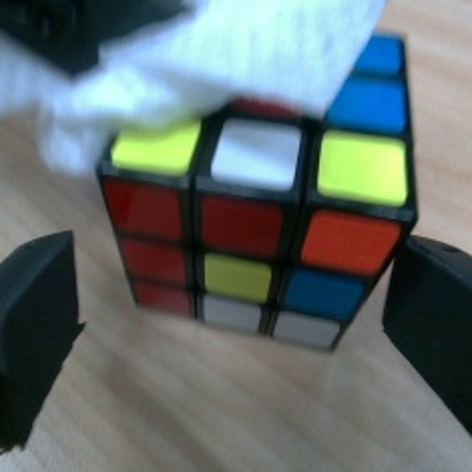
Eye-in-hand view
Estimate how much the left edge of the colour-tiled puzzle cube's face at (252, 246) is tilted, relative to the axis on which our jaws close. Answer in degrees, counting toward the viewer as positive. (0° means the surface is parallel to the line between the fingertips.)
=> -14
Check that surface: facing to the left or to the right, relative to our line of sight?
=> Left.
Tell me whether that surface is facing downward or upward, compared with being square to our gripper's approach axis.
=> Down.
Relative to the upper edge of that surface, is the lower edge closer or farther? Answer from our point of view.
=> Farther.
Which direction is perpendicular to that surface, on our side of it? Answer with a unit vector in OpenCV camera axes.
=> (-0.18, 0.78, -0.60)
